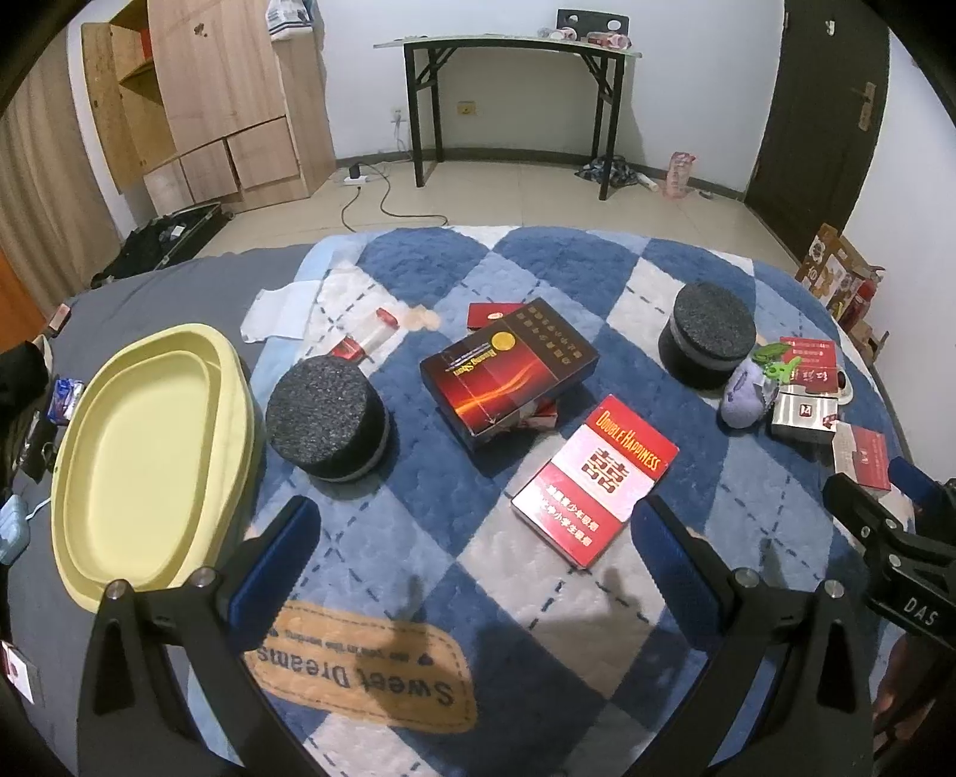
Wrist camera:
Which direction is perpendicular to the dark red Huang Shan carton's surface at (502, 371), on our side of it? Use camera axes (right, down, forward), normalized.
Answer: [-0.02, -0.49, -0.87]
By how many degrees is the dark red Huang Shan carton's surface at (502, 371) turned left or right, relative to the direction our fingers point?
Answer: 4 degrees left.
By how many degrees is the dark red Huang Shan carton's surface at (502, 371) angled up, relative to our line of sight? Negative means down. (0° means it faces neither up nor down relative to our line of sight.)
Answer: 32
